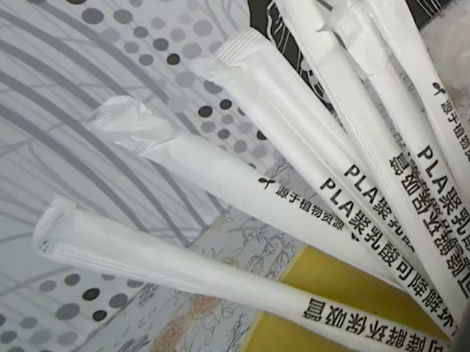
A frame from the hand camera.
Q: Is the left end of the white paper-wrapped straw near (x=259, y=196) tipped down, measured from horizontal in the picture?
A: Nope
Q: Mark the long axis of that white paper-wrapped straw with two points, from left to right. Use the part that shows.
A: (x=100, y=105) and (x=399, y=275)
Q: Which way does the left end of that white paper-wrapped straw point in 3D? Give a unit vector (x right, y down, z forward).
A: x=-0.84, y=-0.54, z=0.03
